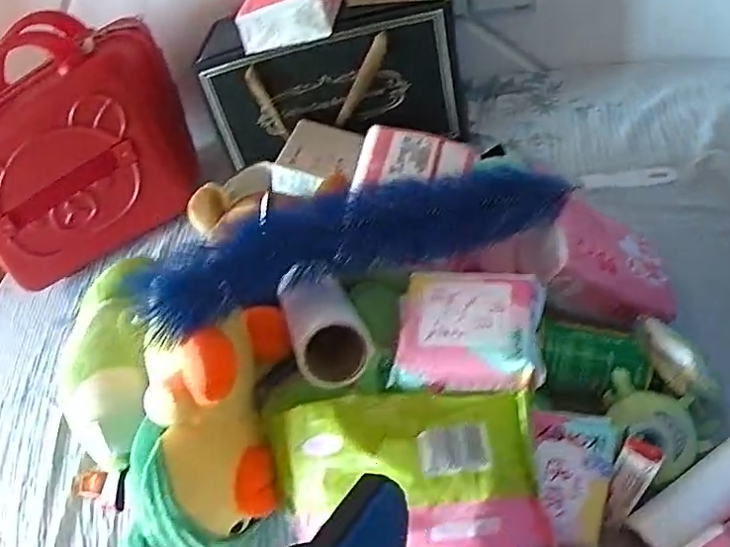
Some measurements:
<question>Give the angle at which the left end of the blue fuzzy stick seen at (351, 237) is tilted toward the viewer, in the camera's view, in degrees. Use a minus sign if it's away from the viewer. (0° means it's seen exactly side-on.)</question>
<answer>19</answer>
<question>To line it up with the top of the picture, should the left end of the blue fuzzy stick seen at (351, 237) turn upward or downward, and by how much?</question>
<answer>Turn it 15° up.</answer>
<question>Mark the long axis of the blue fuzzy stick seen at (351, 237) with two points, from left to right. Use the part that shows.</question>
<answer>(137, 302) and (571, 186)</answer>
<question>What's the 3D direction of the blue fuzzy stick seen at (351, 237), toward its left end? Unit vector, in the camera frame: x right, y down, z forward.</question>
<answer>(-0.92, 0.25, -0.29)</answer>
